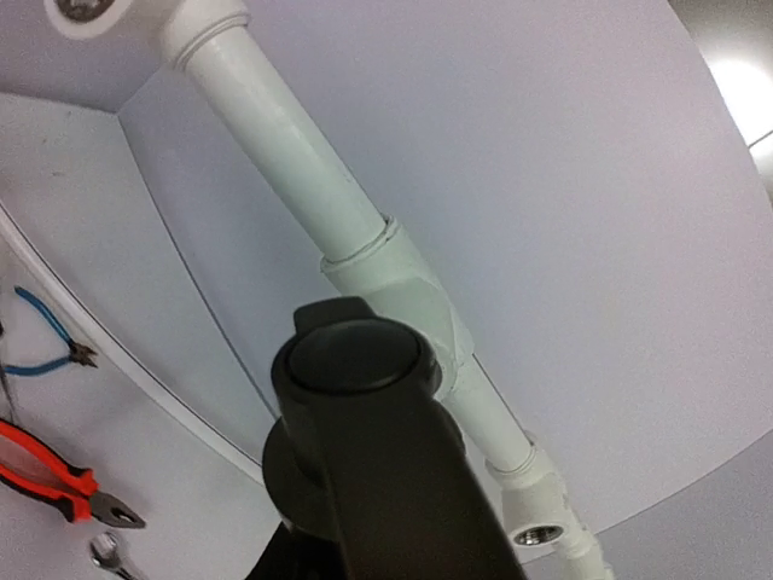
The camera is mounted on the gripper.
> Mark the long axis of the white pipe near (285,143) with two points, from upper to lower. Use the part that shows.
(211,37) and (359,250)
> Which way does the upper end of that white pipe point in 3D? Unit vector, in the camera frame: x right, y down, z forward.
x=-0.51, y=-0.74, z=-0.45
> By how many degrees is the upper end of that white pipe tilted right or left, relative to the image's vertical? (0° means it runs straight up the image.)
35 degrees left
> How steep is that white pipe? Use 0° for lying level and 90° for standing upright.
2 degrees
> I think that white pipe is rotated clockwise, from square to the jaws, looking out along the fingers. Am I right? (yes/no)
no
